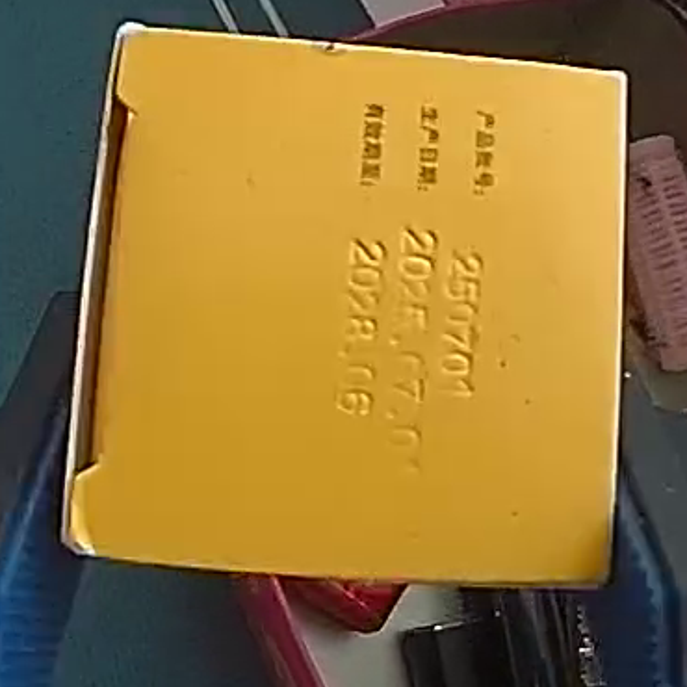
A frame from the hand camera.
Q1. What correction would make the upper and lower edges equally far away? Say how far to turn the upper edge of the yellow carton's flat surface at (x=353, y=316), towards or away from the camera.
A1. Turn it towards the camera by 2°.

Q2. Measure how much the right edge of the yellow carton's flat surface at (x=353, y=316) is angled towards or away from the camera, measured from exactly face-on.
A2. Away from the camera by 4°.

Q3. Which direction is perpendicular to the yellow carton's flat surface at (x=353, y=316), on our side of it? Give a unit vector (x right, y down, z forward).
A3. [0.06, -0.02, -1.00]

